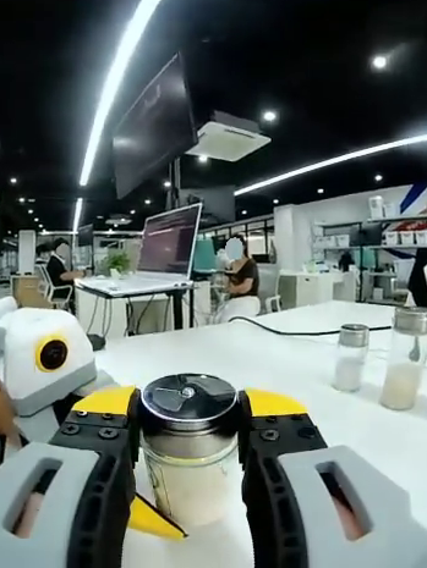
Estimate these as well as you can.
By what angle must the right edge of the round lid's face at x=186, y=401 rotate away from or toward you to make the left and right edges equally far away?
0°
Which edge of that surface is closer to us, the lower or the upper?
lower
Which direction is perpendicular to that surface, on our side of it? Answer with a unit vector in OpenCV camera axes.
[0.04, -0.96, -0.29]
